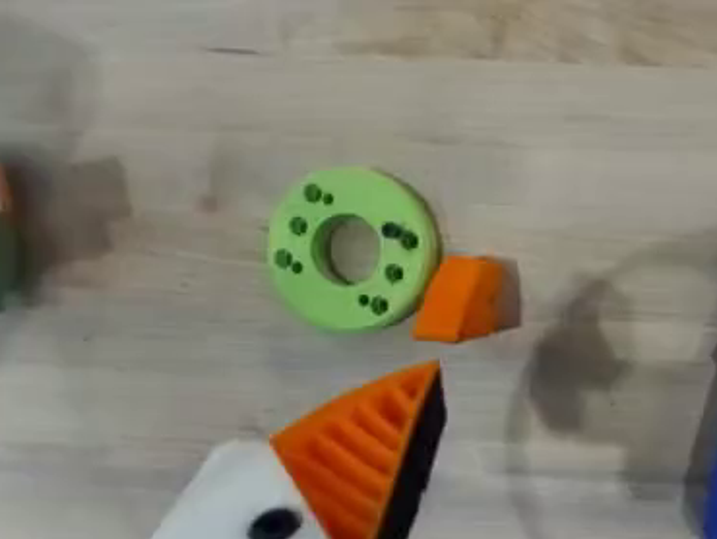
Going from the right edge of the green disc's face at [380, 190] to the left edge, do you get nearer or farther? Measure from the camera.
farther
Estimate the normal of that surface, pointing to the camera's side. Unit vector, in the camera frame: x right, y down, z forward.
[-0.37, -0.04, -0.93]
